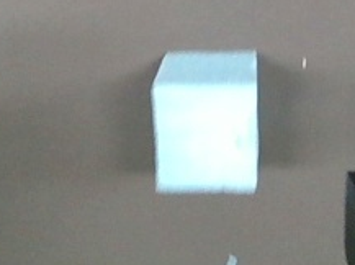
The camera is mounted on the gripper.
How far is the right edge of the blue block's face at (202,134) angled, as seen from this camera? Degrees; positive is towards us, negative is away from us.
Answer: 5
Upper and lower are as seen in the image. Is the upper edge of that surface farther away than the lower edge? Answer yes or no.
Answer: No
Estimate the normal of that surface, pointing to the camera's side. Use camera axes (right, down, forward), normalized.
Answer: x=-0.12, y=0.32, z=-0.94
